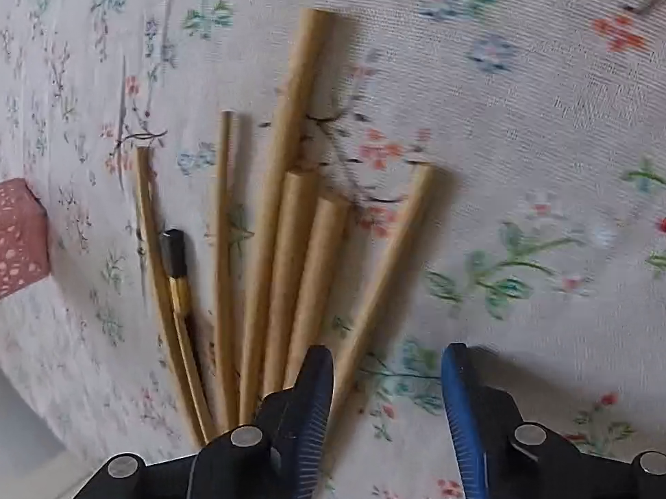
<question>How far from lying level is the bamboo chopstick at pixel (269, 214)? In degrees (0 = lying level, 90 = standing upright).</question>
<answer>2 degrees</answer>
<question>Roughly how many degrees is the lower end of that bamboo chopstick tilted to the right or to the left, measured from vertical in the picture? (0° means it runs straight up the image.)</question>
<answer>10 degrees left</answer>
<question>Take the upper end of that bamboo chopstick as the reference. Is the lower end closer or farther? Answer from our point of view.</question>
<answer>farther</answer>
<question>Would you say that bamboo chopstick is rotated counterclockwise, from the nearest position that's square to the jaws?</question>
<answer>no</answer>
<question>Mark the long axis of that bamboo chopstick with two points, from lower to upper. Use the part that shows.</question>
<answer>(244, 424) and (316, 9)</answer>
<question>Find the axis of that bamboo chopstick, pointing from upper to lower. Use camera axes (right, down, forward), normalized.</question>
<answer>x=-0.21, y=0.86, z=0.46</answer>
